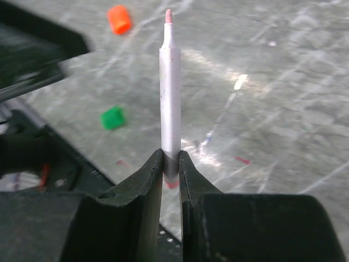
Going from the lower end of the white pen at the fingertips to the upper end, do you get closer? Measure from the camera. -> Yes
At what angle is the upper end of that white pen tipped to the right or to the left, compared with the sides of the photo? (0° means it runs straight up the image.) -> To the left by 1 degree
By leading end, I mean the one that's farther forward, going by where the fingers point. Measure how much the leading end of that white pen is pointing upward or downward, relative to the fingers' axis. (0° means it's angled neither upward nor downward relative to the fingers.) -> Upward by 55 degrees
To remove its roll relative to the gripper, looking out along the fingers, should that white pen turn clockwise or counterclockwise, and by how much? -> 0 degrees
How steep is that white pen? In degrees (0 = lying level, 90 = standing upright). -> 15 degrees
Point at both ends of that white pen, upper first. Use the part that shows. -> (169, 9) and (171, 188)
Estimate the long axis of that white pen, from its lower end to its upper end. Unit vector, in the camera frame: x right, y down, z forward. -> (-0.01, -0.96, -0.26)
